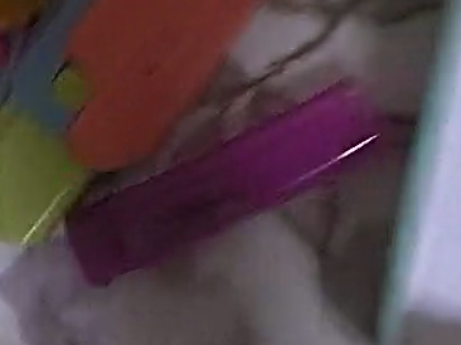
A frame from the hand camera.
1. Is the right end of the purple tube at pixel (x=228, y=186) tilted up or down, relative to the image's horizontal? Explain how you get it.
Ends: right (x=375, y=102); left (x=75, y=258)
Result: up
